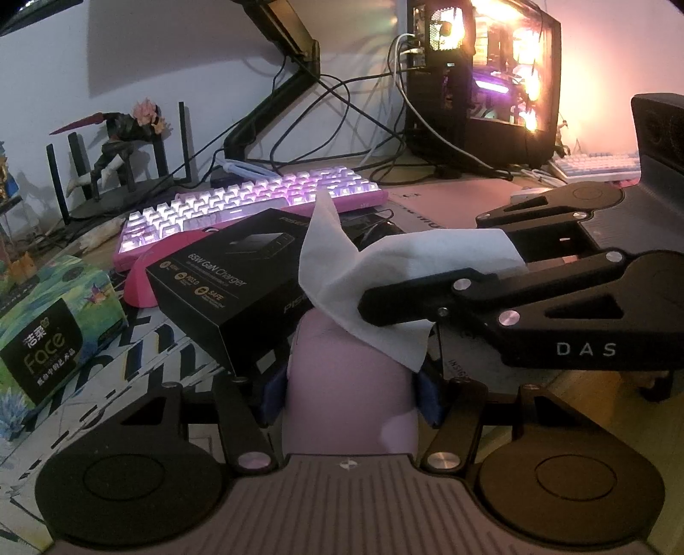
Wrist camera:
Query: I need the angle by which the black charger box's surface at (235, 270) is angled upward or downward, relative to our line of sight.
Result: Up by 61 deg.
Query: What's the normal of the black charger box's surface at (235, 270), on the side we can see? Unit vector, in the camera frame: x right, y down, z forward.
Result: [0.00, -0.85, -0.53]
